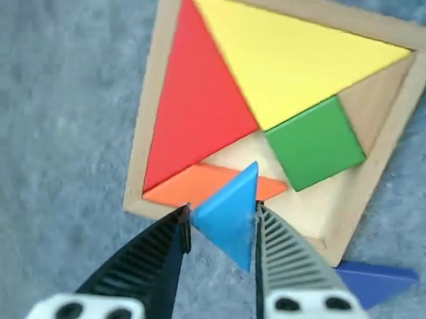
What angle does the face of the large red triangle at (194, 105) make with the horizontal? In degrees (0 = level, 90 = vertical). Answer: 2°
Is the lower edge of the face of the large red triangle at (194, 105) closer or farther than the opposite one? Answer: Farther
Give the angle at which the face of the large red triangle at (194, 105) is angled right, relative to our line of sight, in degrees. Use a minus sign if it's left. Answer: -11
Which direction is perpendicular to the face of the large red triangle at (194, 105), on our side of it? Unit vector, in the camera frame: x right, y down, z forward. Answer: [-0.13, 0.36, -0.93]
